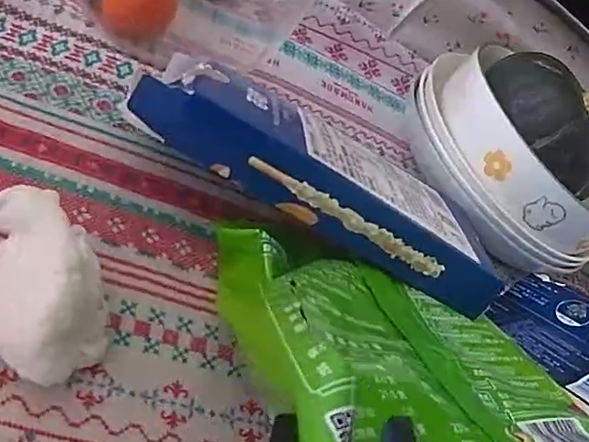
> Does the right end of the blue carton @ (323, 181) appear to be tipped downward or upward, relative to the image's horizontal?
down
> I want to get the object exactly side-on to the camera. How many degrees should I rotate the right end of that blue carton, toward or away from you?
turn it 21 degrees toward me
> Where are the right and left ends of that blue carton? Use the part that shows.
(504, 286) and (138, 83)
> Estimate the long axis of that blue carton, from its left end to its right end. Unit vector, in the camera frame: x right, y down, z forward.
(0.85, 0.44, 0.29)
